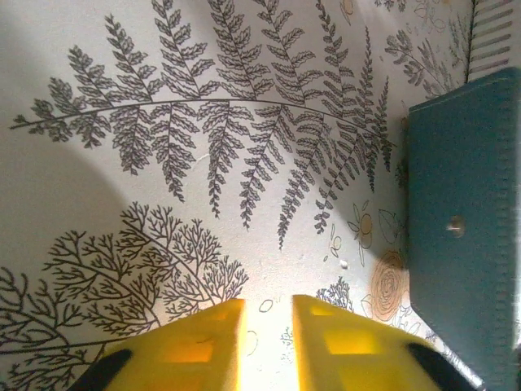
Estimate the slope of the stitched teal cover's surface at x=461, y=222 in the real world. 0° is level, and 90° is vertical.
45 degrees
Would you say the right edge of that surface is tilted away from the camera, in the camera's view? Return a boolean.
false
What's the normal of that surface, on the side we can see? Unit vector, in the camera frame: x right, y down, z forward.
[-1.00, 0.04, 0.06]
